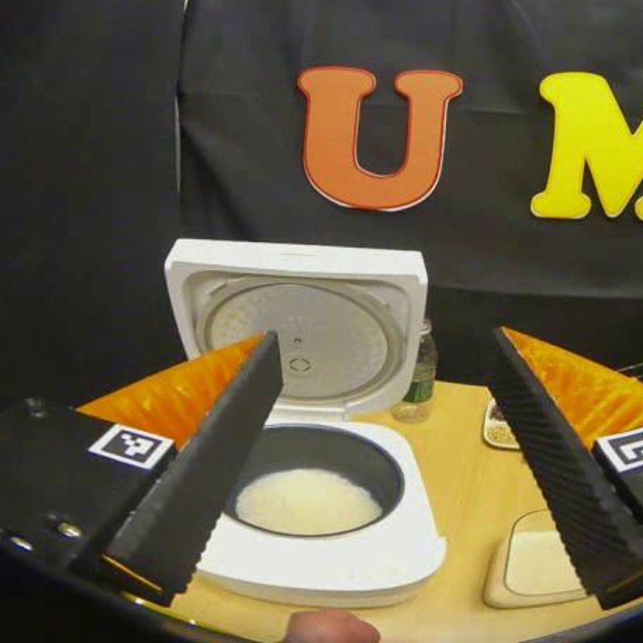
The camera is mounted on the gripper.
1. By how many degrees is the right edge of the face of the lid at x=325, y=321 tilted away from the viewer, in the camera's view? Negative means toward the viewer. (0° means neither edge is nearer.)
-6
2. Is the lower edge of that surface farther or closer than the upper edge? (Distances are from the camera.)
farther
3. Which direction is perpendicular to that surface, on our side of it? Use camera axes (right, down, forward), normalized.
[-0.09, 0.63, -0.77]
